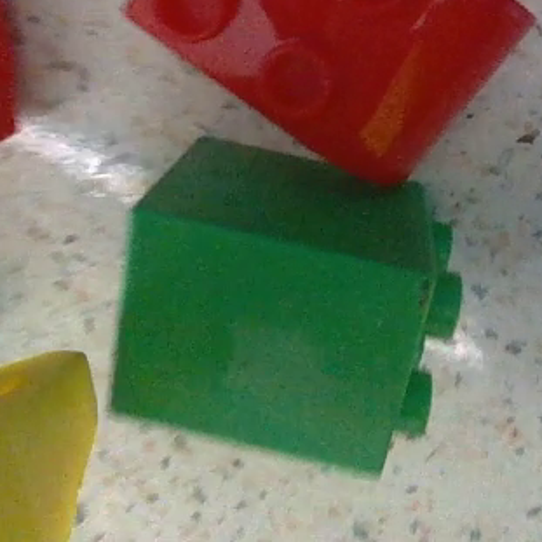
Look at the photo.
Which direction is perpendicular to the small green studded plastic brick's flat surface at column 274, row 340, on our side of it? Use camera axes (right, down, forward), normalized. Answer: x=-0.16, y=0.44, z=-0.89
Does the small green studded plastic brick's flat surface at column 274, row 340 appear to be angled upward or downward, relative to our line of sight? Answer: downward
